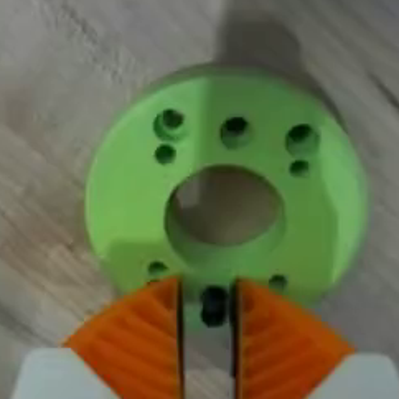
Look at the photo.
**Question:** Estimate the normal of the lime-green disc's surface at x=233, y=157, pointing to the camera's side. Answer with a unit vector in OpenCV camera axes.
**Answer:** x=-0.05, y=0.39, z=-0.92

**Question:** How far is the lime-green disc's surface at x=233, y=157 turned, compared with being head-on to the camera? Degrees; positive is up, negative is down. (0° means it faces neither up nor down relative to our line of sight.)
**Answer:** -19

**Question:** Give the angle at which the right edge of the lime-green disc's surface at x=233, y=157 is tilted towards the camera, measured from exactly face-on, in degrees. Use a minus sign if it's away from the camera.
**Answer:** 0

